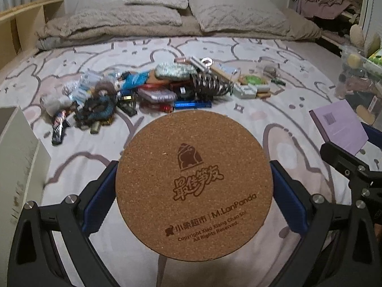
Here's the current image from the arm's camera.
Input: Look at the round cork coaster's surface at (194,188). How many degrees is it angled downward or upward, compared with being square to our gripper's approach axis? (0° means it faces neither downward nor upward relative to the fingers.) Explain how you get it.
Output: Normal (right, down, forward): x=0.00, y=-0.30, z=-0.95
Fingers: x=0.00, y=-0.42, z=0.91
Result: Up by 42 deg
